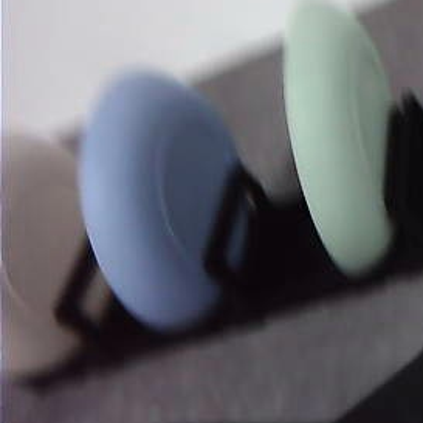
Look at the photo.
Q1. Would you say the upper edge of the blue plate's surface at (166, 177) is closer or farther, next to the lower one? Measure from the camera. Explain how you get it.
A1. Normal (right, down, forward): x=0.85, y=-0.14, z=-0.51
Result: farther

